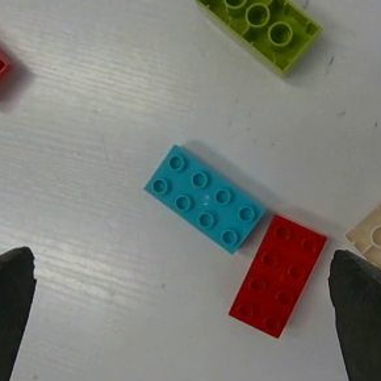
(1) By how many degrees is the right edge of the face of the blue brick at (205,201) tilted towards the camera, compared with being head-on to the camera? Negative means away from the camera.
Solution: 5
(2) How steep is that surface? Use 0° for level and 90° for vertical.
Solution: 3°
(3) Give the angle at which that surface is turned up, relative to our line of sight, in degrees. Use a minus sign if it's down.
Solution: -1
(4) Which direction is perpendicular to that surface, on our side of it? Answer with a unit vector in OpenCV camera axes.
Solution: (-0.12, 0.00, -0.99)
